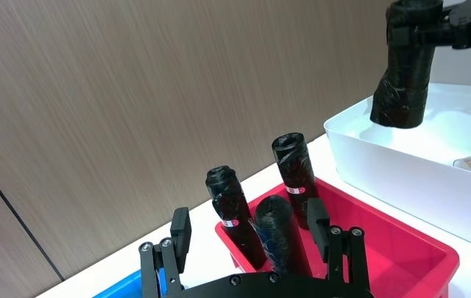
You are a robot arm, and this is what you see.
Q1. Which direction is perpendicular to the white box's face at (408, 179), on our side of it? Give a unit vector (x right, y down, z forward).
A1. (-0.81, 0.51, -0.28)

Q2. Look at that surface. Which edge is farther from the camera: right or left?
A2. left

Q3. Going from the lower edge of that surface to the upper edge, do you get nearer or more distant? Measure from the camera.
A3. nearer

